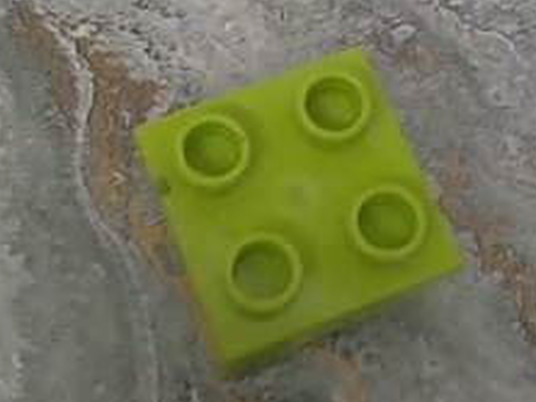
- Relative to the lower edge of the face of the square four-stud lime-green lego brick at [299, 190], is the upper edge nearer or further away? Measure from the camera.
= further away
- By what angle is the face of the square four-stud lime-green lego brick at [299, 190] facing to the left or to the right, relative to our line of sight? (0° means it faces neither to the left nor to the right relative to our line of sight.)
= 4 degrees right
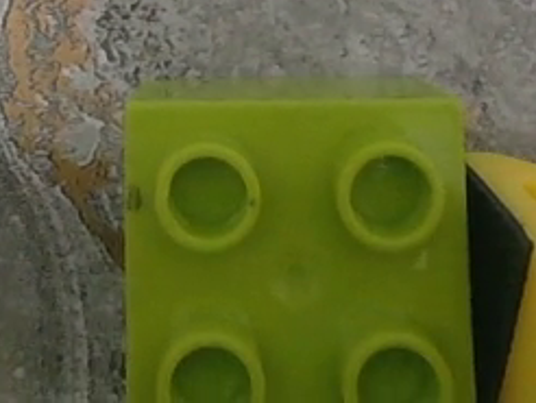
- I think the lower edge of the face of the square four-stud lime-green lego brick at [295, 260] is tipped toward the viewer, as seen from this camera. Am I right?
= nope
